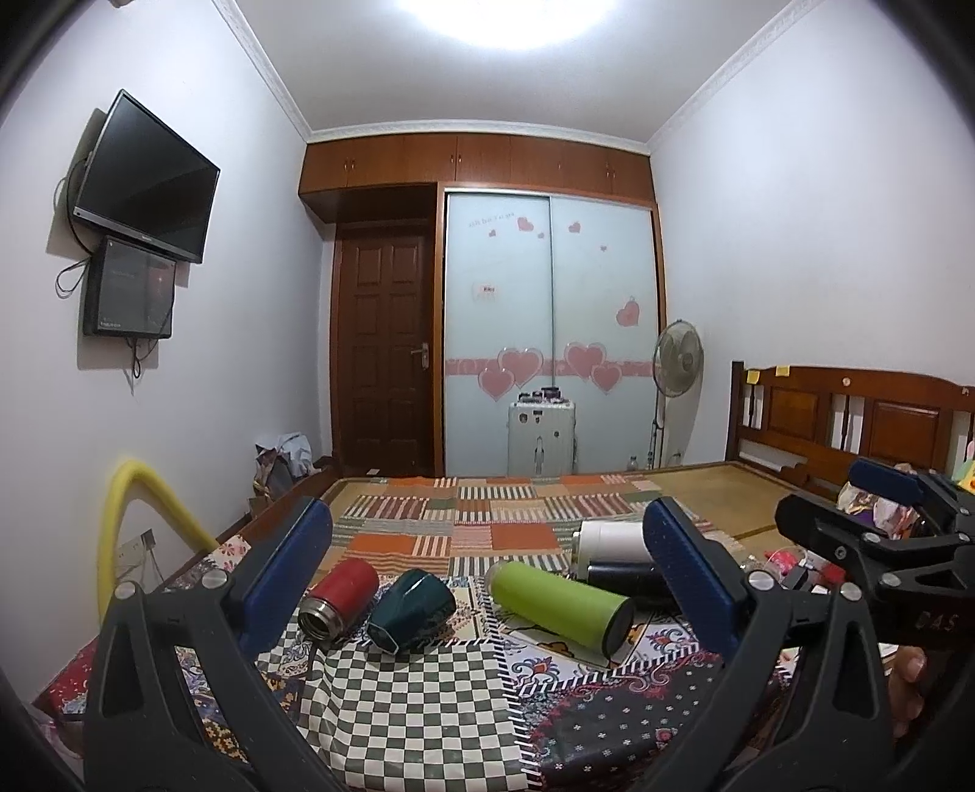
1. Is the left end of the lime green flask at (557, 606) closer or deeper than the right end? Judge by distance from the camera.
Deeper
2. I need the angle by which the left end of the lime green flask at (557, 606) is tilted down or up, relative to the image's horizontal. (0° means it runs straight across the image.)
Up by 23°
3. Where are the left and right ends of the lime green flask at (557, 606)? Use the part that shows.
(487, 574) and (628, 634)
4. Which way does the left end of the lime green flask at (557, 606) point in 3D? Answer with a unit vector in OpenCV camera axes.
(-0.65, 0.00, 0.76)
